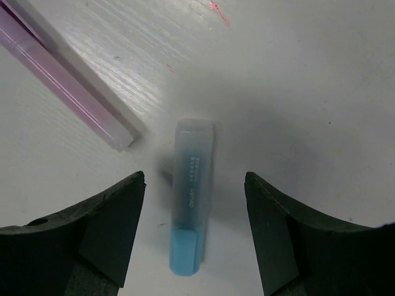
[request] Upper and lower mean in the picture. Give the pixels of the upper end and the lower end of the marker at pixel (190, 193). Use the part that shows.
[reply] (194, 119) and (185, 276)
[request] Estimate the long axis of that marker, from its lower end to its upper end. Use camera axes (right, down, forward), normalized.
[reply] (0.06, -0.97, -0.24)
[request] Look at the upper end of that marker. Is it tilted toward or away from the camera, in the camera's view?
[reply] Toward the camera.
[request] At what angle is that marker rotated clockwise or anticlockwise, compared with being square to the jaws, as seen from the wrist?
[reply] 5 degrees clockwise.
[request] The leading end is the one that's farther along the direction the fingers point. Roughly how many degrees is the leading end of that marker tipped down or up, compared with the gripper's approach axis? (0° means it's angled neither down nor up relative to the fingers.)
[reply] 53 degrees up.
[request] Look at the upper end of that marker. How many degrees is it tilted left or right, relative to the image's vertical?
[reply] 4 degrees right.
